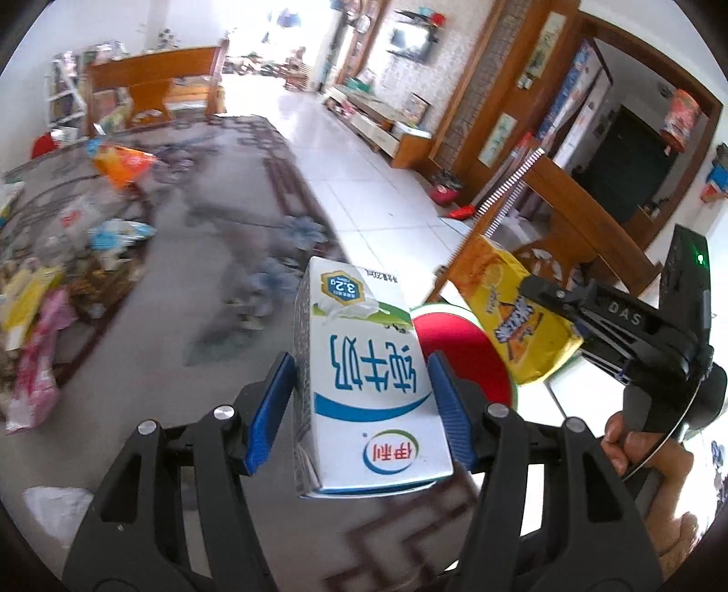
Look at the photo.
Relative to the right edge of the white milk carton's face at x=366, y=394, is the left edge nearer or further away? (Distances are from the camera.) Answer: Nearer.
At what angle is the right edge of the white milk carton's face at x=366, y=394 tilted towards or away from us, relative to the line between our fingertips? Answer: Away by 19°.
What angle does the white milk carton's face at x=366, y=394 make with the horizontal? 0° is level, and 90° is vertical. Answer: 4°.
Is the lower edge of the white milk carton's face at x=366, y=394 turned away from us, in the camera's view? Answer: No.
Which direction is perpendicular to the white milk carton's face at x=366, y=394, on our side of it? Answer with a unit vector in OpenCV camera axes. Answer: [0.34, -0.64, -0.69]
